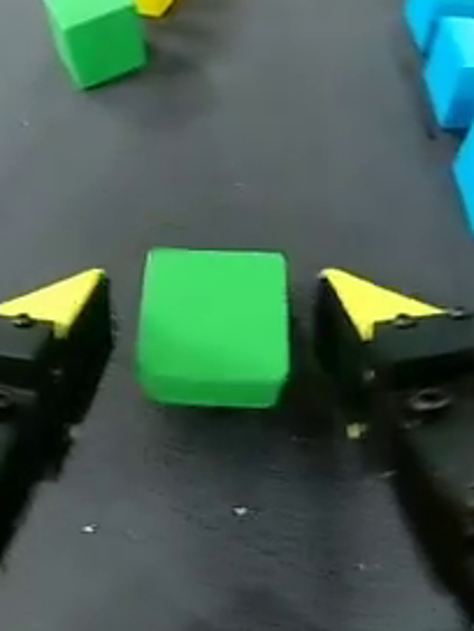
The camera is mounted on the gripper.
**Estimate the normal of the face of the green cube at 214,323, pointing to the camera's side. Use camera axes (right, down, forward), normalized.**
(0.00, -0.39, -0.92)

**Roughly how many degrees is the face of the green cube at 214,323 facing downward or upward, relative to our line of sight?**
Up by 22°

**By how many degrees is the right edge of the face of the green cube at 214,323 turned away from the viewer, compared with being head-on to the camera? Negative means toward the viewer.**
-2

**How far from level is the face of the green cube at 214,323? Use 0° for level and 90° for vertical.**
3°

